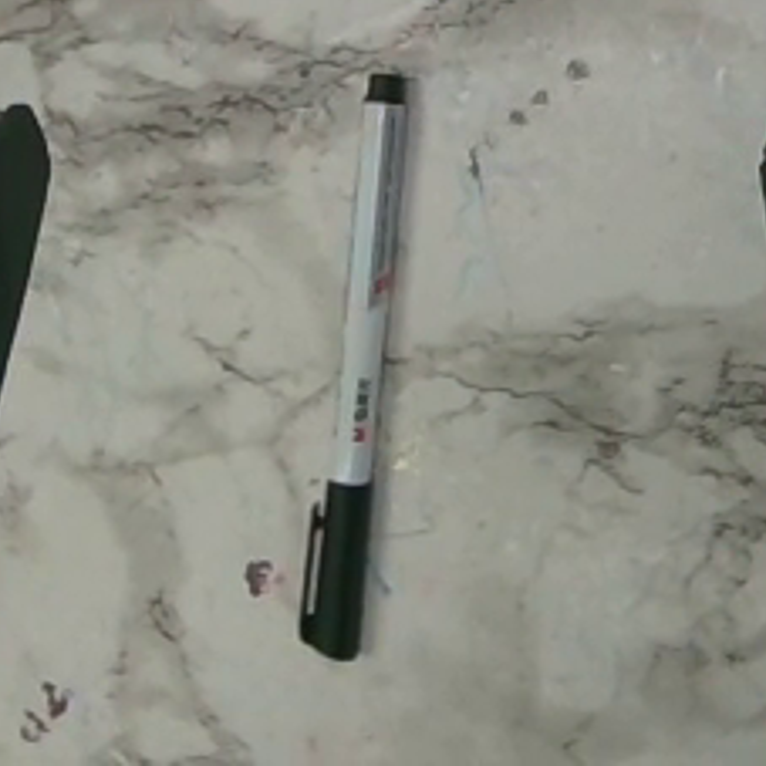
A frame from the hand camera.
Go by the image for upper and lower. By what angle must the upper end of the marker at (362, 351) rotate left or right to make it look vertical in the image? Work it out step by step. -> Ends: upper (390, 75); lower (330, 658)
Result: turn it 6 degrees left
